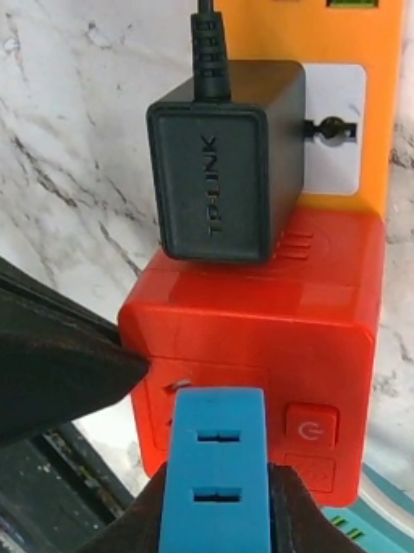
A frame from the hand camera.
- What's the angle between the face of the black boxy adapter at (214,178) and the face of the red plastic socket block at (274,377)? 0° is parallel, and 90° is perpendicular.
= 2°
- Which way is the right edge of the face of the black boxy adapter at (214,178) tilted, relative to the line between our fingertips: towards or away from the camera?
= towards the camera
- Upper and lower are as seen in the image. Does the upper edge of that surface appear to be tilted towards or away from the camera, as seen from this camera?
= towards the camera
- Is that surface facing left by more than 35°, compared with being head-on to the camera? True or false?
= false
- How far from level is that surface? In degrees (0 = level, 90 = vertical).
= 1°
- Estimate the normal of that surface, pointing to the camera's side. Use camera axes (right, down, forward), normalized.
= (-0.26, 0.45, -0.86)
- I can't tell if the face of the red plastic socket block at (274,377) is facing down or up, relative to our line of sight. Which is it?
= down
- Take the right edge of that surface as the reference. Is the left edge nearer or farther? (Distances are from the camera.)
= farther
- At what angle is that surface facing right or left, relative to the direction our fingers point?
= 11° left
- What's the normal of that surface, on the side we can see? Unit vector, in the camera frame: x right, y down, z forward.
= (-0.26, 0.48, -0.84)
